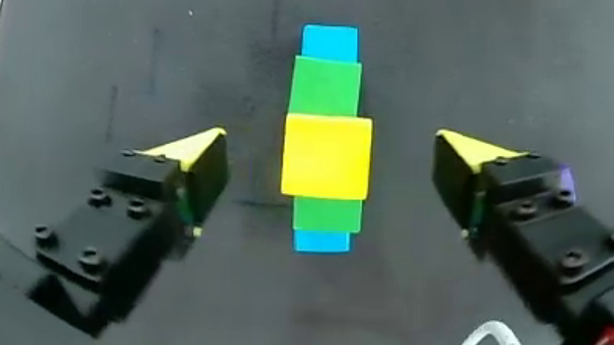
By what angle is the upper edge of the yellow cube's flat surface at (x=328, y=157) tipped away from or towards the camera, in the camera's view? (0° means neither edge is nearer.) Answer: Towards by 12°.
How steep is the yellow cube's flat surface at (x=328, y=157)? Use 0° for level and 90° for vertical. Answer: 5°.
